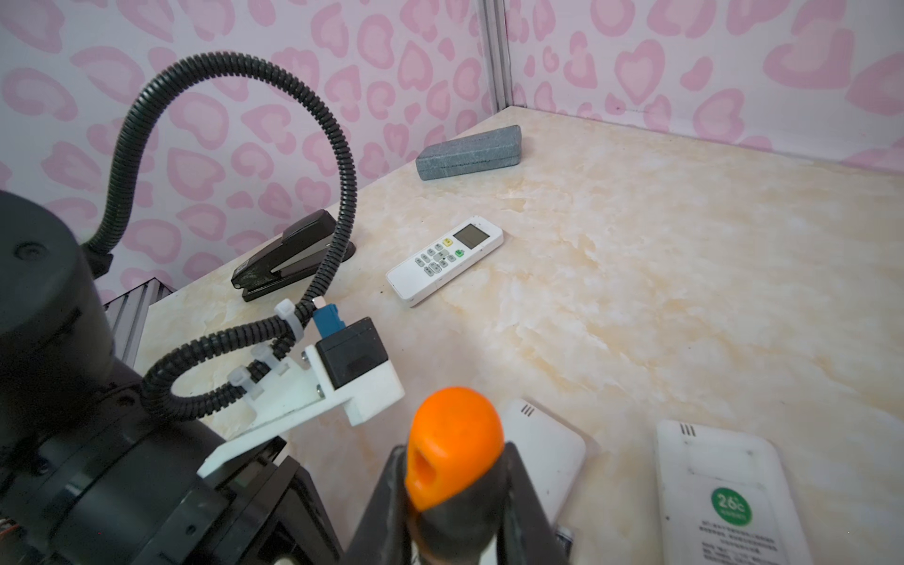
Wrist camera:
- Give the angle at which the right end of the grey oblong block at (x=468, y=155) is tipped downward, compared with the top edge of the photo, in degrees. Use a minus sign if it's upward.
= -12
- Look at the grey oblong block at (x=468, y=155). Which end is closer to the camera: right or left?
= The right end.
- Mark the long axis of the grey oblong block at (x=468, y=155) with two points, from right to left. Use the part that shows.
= (x=522, y=144) and (x=416, y=166)
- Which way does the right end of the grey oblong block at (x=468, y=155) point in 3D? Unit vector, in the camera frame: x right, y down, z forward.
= (0.96, -0.09, -0.26)
